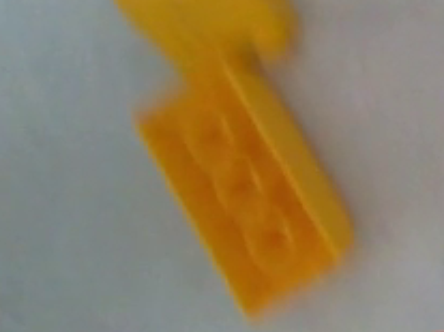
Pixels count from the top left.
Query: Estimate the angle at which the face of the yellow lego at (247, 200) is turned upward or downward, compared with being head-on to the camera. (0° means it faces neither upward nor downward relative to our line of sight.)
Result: Down by 3°
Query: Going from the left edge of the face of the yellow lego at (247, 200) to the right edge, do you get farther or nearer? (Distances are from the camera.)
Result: Nearer
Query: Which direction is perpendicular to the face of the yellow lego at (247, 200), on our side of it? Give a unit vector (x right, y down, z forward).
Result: x=-0.46, y=0.01, z=-0.89
